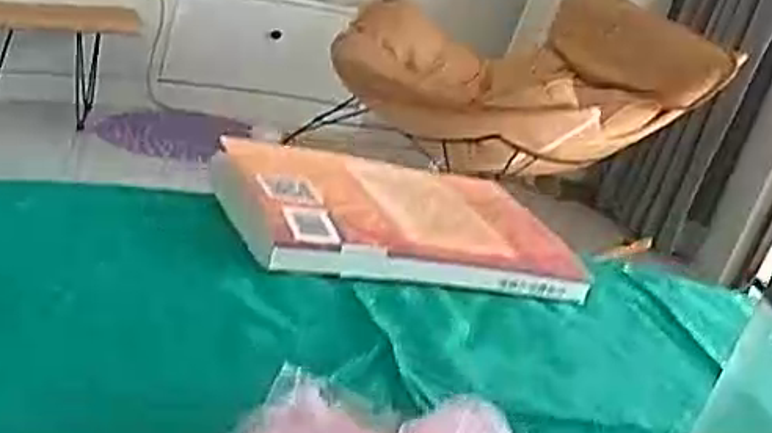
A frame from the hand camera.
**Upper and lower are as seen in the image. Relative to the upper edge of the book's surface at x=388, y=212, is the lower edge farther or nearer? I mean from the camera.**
nearer

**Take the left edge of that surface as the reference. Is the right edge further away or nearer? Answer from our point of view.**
further away

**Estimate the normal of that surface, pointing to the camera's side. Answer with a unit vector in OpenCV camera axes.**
(0.31, -0.88, -0.37)

